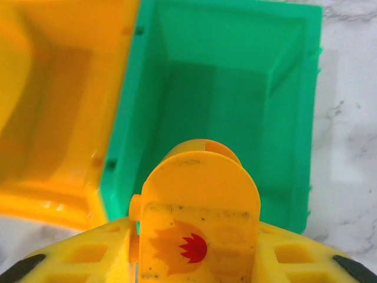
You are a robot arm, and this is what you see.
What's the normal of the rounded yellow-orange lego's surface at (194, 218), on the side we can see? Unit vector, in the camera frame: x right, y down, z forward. (-0.06, 0.06, -1.00)
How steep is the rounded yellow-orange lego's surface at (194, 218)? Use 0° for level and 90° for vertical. 12°
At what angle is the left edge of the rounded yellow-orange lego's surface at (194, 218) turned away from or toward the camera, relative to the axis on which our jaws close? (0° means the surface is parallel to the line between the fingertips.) 3° away from the camera
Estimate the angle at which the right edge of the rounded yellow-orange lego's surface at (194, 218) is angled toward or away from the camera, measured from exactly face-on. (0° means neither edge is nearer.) 2° toward the camera
